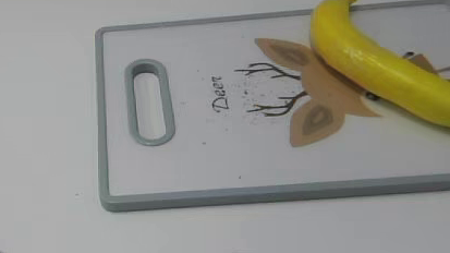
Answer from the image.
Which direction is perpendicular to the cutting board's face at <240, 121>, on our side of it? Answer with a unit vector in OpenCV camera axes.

(0.09, -0.68, -0.72)

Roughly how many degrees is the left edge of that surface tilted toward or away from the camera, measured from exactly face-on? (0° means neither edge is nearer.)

9 degrees toward

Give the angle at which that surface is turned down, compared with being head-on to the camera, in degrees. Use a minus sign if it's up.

-44

